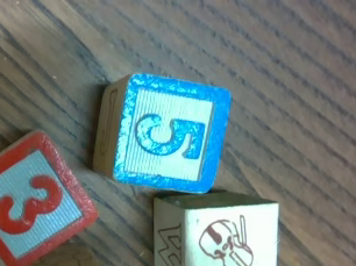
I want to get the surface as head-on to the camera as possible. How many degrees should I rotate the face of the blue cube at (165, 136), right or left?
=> Turn it 22 deg left.
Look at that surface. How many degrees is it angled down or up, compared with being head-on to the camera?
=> 0 deg.
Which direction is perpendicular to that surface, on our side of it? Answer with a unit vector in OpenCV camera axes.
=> (0.39, 0.00, -0.92)
